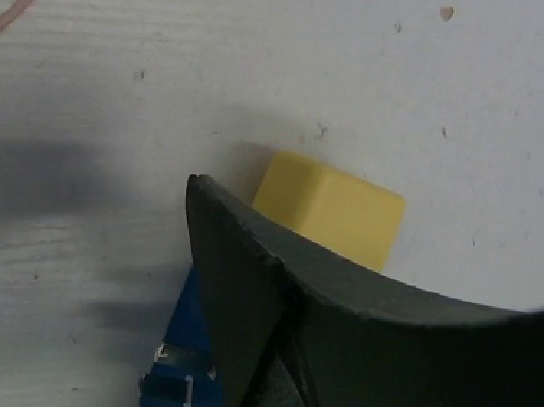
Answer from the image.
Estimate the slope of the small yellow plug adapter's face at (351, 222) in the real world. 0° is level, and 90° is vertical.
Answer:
3 deg
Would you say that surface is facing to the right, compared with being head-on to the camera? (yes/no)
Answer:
Yes
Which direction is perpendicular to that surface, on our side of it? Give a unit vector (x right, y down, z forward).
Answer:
[0.60, 0.26, -0.76]
